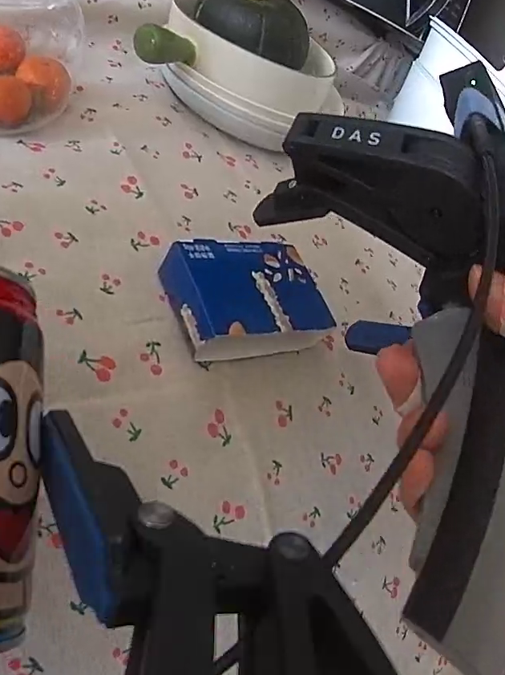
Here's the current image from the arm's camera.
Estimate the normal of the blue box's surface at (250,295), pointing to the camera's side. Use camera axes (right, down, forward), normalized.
[0.52, -0.52, -0.67]
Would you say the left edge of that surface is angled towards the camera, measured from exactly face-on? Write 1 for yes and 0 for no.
1
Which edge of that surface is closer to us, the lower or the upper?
lower
